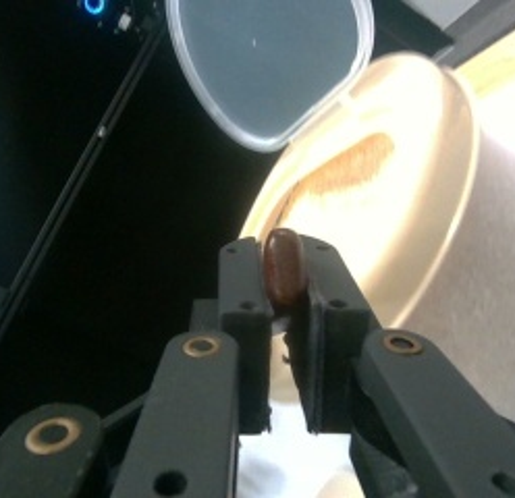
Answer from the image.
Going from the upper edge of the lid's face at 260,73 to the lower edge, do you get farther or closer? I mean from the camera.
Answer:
Farther
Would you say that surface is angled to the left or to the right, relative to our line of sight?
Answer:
Left
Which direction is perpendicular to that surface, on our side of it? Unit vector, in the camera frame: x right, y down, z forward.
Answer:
[-0.63, 0.64, -0.44]
